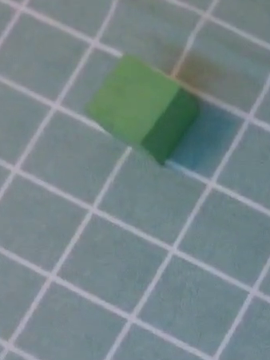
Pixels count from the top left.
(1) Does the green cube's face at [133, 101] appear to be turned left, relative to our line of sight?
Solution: yep
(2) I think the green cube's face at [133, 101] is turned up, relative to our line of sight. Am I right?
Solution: yep
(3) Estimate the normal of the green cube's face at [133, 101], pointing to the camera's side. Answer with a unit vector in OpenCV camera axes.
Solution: [-0.34, -0.27, -0.90]
